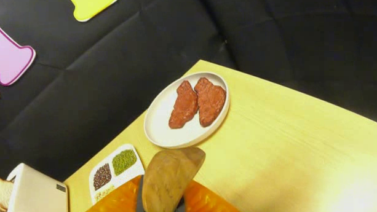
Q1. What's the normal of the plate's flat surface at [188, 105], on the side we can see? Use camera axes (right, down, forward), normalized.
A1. x=-0.58, y=-0.53, z=-0.62

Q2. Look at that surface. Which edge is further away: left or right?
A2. the left edge

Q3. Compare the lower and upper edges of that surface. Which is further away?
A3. the upper edge

